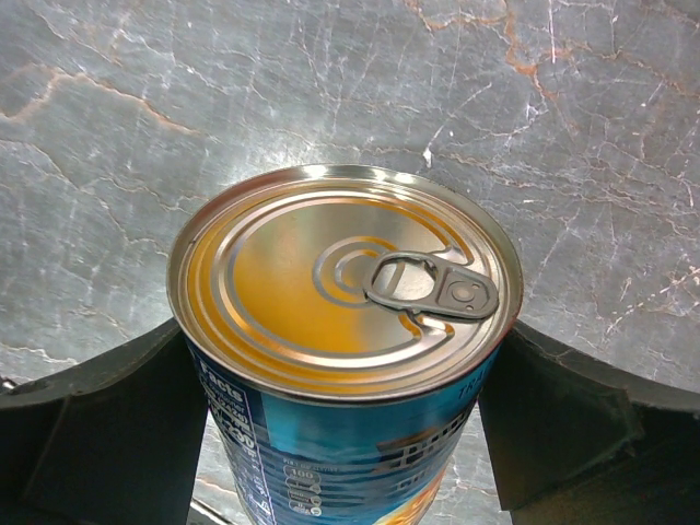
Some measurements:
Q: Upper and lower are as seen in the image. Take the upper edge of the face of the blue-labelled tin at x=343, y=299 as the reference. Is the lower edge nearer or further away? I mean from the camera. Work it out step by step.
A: Normal (right, down, forward): (-0.01, -0.68, -0.73)
Result: Nearer.
